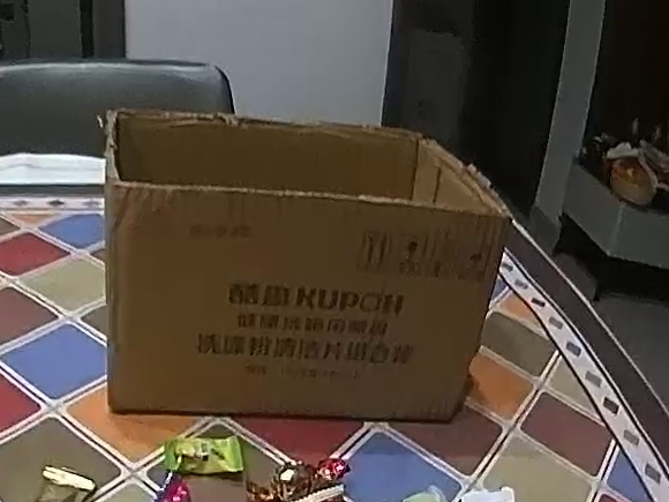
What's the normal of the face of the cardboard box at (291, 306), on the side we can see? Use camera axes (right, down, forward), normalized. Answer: [0.22, 0.47, -0.86]
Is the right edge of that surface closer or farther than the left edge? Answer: farther
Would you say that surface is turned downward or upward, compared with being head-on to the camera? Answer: down
